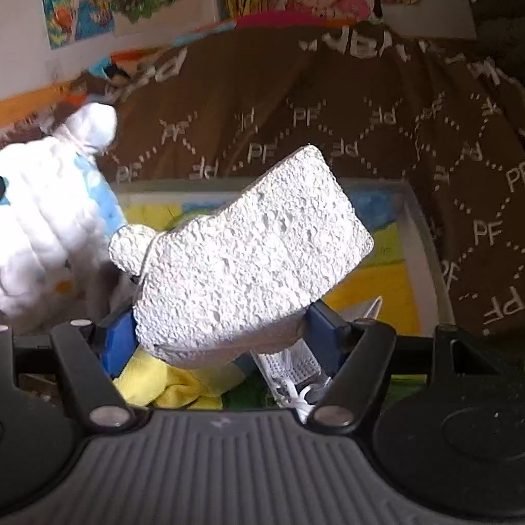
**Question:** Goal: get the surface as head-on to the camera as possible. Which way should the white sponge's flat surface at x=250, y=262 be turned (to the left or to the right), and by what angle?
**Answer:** turn it left by 8°

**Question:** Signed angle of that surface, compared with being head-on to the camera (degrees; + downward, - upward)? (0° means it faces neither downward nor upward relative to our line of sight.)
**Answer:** -3

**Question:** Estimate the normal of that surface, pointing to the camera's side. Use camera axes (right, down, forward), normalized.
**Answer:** x=0.17, y=-0.05, z=-0.98

